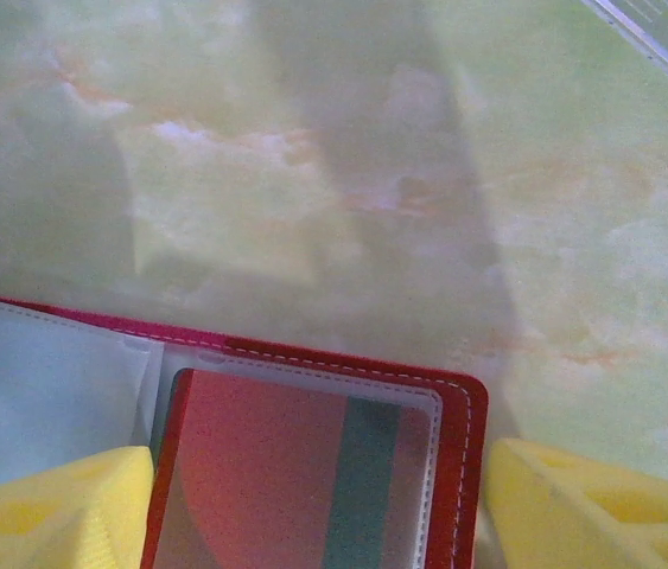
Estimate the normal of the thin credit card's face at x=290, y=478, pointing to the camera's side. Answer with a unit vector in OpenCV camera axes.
(-0.05, -0.22, -0.97)

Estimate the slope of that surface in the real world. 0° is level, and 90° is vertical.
4 degrees

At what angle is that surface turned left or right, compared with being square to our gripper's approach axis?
5 degrees left

